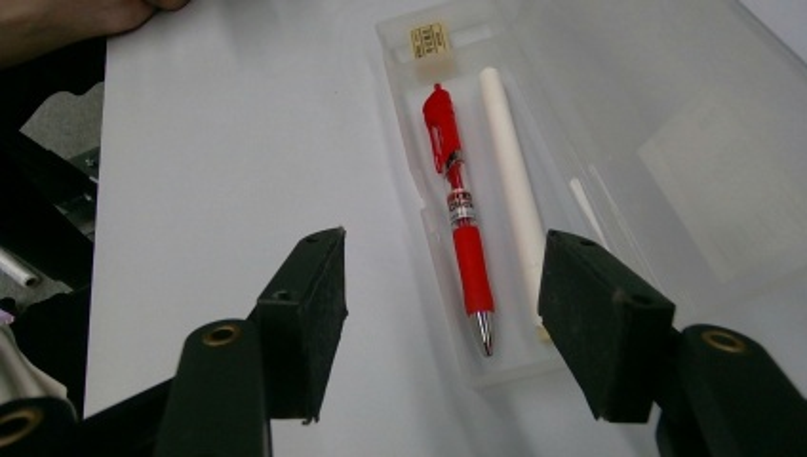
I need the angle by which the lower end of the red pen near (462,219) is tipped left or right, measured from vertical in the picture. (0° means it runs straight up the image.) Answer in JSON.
{"direction": "right", "degrees": 12}
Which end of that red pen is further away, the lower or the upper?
Upper
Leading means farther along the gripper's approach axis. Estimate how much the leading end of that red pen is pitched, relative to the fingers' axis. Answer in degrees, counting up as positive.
41
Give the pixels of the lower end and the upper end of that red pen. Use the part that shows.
(491,354) and (433,85)
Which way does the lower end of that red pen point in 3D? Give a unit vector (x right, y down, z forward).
(0.11, 0.86, -0.51)
